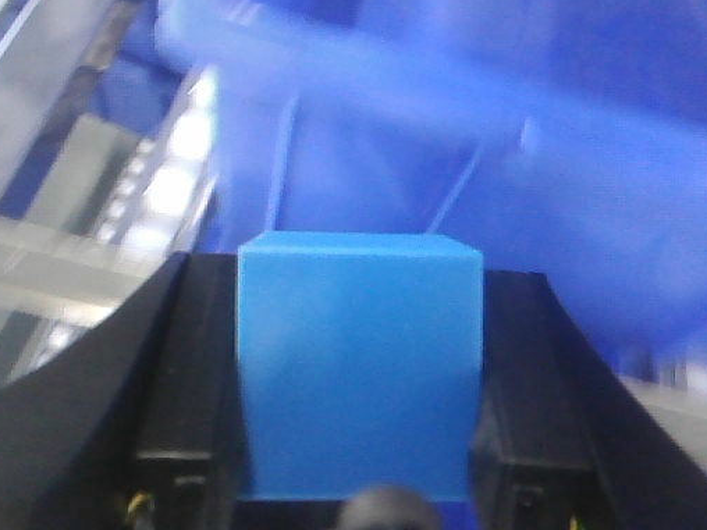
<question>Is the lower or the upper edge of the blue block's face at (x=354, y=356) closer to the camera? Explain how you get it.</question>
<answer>Normal (right, down, forward): x=0.04, y=0.20, z=-0.98
Result: The upper edge.</answer>
